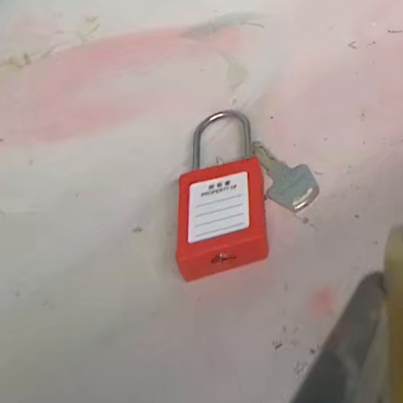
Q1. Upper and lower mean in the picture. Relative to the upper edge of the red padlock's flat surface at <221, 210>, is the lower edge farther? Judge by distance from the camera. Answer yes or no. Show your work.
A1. Normal (right, down, forward): x=-0.23, y=-0.54, z=-0.81
Result: No.

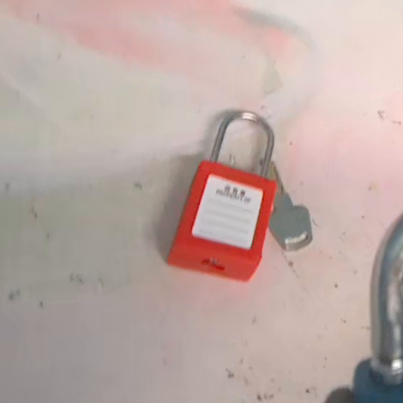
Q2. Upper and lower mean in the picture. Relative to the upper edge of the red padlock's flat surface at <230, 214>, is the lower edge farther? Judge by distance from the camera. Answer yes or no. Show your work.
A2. Normal (right, down, forward): x=0.19, y=-0.46, z=-0.87
Result: No.

